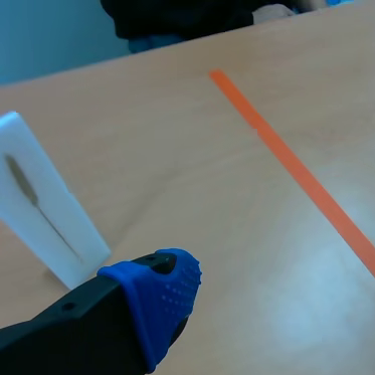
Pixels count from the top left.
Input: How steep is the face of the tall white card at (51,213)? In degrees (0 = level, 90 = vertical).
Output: 90 degrees
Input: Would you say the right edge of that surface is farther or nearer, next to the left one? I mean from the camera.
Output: farther
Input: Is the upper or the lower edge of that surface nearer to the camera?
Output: the upper edge
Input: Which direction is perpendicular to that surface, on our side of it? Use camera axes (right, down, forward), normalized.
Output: (0.74, 0.34, -0.58)
